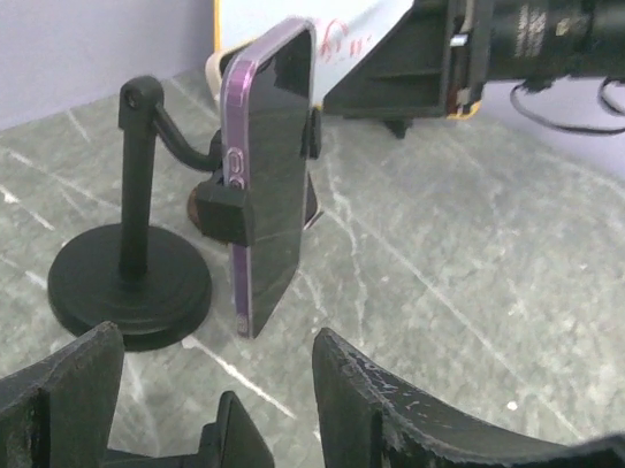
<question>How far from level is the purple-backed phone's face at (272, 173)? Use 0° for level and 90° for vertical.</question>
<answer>77 degrees.</answer>
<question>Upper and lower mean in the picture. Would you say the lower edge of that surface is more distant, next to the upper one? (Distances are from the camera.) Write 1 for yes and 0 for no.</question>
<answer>1</answer>
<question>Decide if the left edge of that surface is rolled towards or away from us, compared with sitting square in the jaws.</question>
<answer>Towards.</answer>
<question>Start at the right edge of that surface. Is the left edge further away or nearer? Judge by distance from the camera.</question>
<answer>Nearer.</answer>
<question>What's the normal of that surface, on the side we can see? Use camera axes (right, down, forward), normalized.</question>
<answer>[0.93, 0.25, -0.25]</answer>
